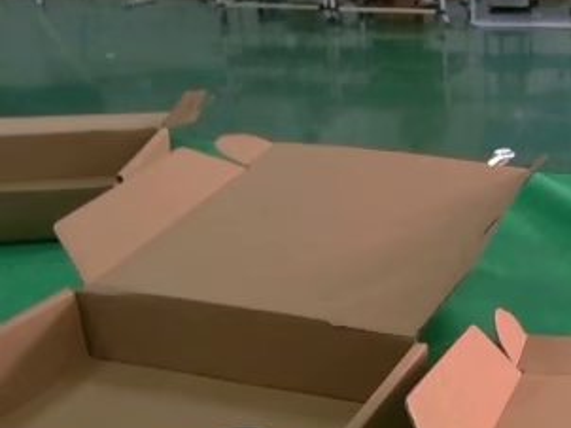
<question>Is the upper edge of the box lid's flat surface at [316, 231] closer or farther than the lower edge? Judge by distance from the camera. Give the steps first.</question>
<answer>Normal (right, down, forward): x=-0.17, y=-0.88, z=-0.45
Result: Farther.</answer>
